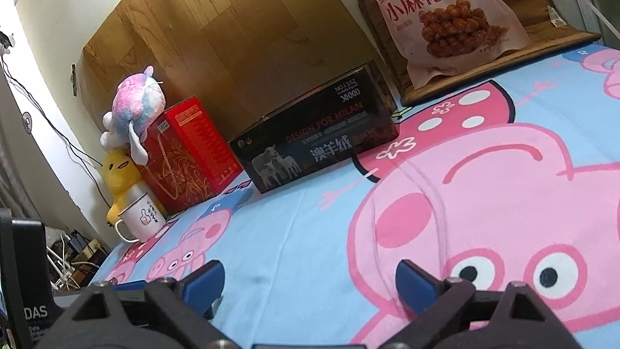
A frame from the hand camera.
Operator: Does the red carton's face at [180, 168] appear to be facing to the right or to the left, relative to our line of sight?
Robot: To the left
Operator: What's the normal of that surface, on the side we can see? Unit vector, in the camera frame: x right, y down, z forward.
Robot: (-0.30, 0.49, -0.82)
